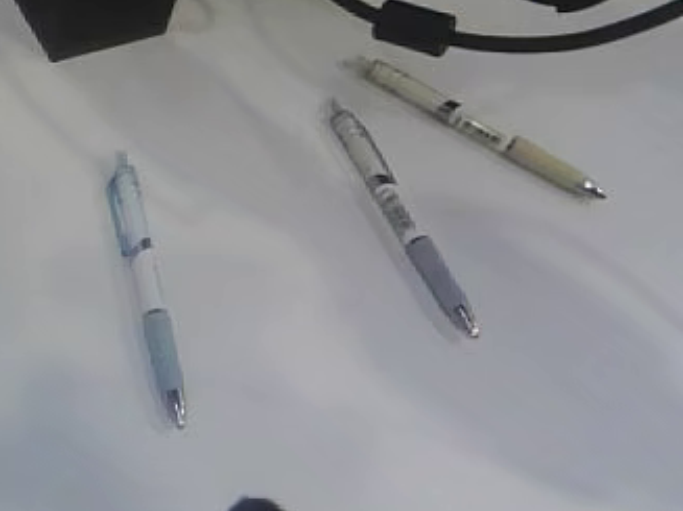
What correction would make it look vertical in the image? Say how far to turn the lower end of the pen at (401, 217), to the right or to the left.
turn it 31 degrees left
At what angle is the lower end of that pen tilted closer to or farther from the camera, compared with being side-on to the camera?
26 degrees closer
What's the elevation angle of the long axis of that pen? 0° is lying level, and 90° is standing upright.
2 degrees
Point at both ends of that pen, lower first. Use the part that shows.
(473, 338) and (332, 100)
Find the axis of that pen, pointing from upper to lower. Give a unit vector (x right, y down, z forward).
[0.42, 0.80, -0.43]
